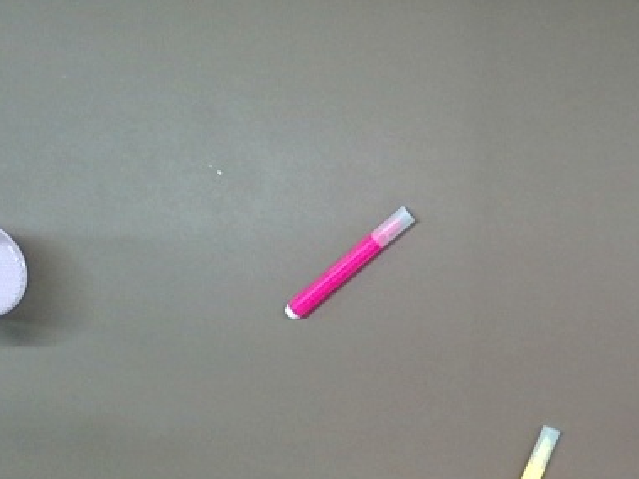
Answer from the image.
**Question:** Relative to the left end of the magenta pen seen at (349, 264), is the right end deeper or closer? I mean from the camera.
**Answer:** Closer.

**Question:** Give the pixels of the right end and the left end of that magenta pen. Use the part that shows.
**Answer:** (409, 213) and (287, 316)

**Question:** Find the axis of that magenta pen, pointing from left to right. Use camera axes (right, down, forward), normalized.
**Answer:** (0.74, -0.65, -0.16)

